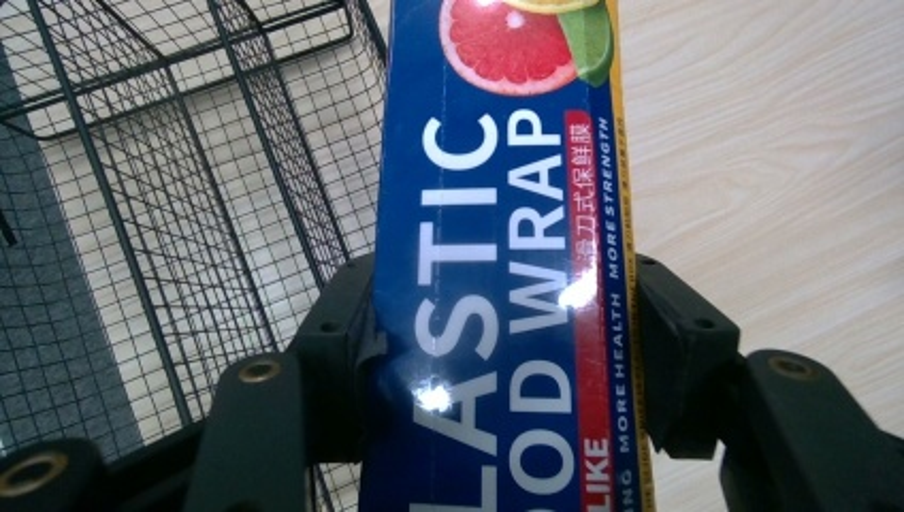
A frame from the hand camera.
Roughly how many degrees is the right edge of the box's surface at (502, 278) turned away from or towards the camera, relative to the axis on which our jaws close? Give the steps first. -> Normal (right, down, forward): x=-0.08, y=-0.24, z=-0.97
Line between the fingertips: x=1.00, y=0.00, z=0.00
Result: towards by 5°
